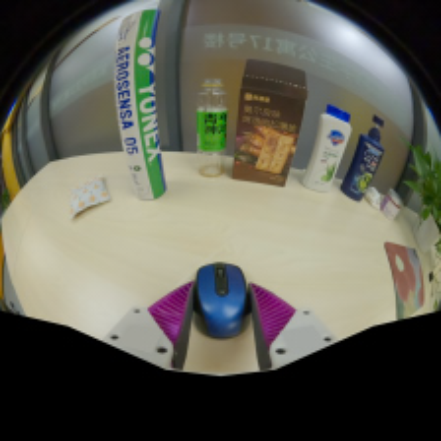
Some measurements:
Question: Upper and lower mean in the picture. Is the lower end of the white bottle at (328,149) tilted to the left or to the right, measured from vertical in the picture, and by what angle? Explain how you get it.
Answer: Ends: lower (313,190); upper (339,109)
Result: 18° left

